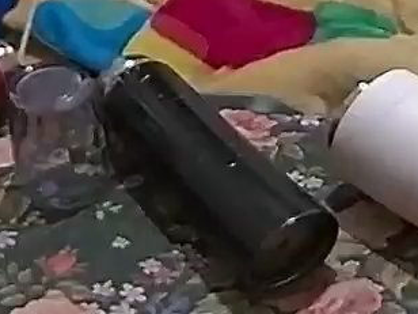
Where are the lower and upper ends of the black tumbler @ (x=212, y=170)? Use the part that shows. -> (x=311, y=270) and (x=118, y=65)
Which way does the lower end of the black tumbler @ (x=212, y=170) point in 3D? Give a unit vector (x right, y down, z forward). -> [0.52, 0.58, -0.63]
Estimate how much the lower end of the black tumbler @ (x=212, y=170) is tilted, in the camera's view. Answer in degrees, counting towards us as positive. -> 40
